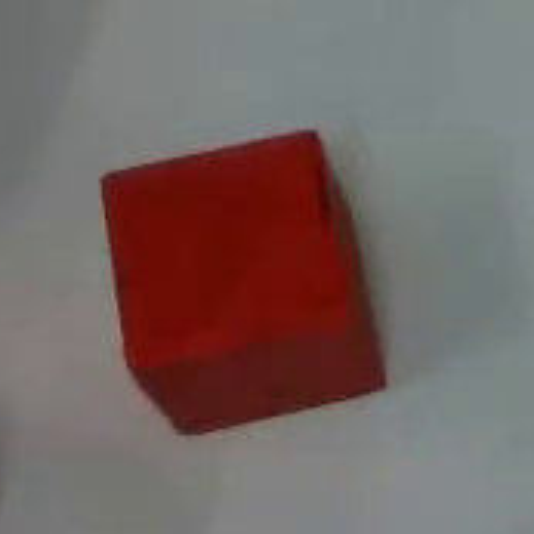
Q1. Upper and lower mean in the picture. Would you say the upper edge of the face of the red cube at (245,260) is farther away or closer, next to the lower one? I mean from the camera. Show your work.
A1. Normal (right, down, forward): (-0.22, -0.40, -0.89)
Result: farther away

